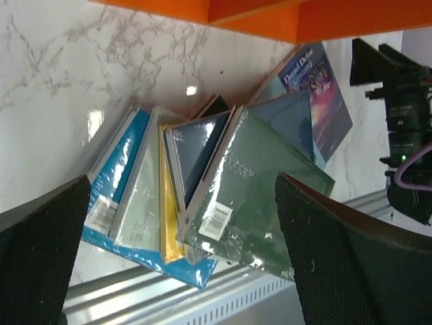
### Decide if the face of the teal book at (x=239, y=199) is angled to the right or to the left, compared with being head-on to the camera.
right

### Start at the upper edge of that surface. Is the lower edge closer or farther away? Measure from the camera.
farther away

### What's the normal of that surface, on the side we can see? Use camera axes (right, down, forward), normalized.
(0.63, 0.15, -0.76)

